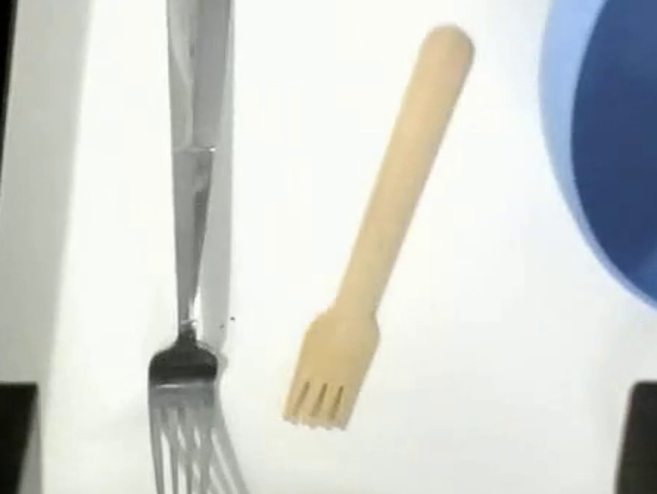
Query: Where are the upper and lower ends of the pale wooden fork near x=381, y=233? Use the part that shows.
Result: x=458, y=27 and x=309, y=430
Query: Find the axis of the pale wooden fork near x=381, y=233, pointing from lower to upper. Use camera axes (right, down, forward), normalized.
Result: x=0.29, y=-0.85, z=-0.44
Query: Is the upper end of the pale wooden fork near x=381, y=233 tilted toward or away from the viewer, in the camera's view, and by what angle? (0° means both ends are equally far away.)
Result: 25° toward the viewer
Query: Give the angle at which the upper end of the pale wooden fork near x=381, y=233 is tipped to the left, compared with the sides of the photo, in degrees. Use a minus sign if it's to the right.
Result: -20
